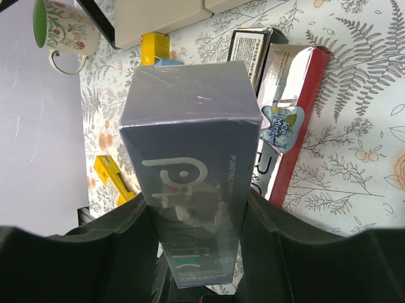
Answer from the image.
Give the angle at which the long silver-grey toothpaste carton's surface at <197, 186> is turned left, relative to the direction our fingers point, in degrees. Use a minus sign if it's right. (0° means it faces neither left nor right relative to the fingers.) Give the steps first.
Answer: Normal (right, down, forward): [0.04, 0.71, -0.70]
Fingers: [0.01, -0.76, 0.65]
Result: -3
